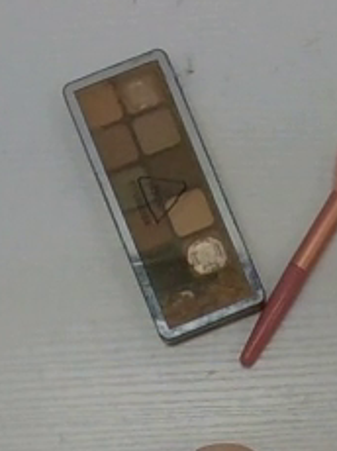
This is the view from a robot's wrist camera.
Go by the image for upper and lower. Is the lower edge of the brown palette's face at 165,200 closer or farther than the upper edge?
closer
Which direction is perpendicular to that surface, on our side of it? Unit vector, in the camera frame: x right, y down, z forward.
(-0.11, -0.34, -0.94)
